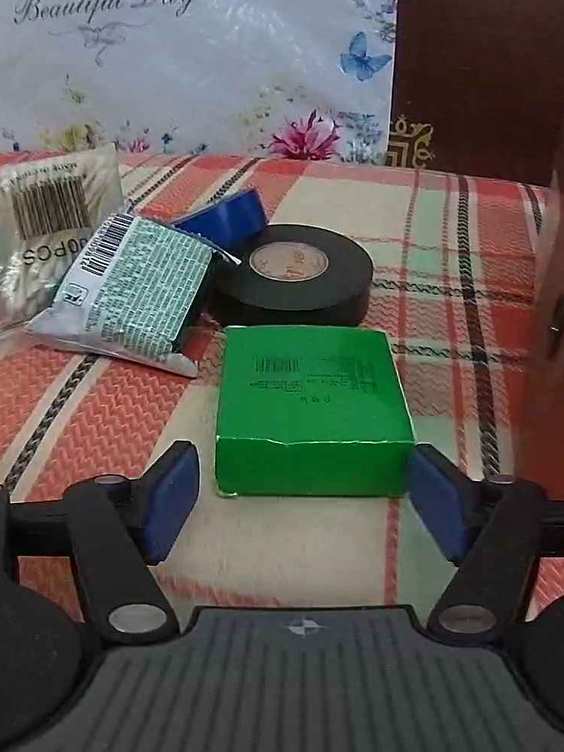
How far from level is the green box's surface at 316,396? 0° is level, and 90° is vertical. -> 1°
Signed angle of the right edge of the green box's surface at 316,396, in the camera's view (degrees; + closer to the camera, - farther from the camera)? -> -4
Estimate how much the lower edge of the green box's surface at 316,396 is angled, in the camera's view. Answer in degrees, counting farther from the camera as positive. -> -48
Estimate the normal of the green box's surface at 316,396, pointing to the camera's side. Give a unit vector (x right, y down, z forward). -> [0.02, -0.77, -0.64]
